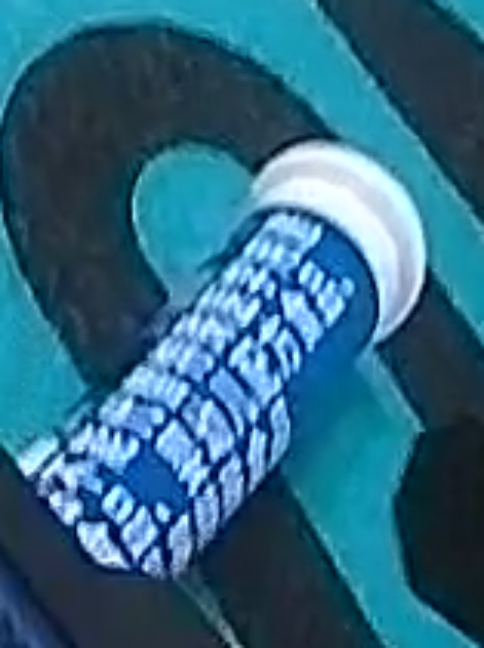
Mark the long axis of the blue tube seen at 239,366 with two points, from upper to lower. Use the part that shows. 384,171 and 83,553
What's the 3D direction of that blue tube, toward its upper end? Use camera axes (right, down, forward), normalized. [0.49, -0.59, 0.64]
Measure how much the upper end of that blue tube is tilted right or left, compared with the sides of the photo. Right by 38°.
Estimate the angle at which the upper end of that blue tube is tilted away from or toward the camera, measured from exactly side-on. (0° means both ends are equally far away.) Away by 40°.
